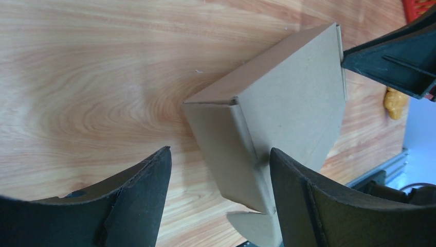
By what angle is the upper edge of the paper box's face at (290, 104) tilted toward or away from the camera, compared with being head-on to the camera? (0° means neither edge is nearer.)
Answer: 2° toward the camera
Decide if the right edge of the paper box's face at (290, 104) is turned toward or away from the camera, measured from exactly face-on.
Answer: away from the camera
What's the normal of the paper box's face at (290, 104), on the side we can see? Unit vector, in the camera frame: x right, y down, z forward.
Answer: x=0.70, y=0.06, z=-0.71
